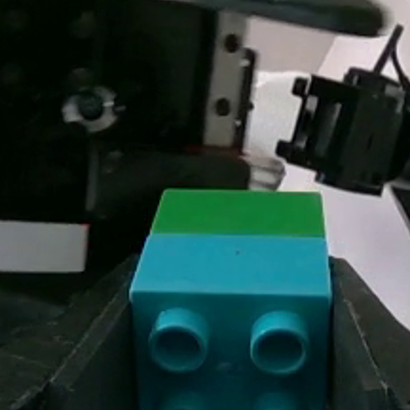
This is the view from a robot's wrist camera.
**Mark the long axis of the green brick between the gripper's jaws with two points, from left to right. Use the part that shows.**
(153, 210) and (324, 217)

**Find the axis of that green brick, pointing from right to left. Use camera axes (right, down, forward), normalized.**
(-0.98, -0.04, 0.18)

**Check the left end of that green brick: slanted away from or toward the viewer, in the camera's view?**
away

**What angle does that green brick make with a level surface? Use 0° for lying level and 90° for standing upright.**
59 degrees

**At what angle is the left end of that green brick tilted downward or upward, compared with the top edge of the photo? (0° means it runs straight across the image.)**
2 degrees up

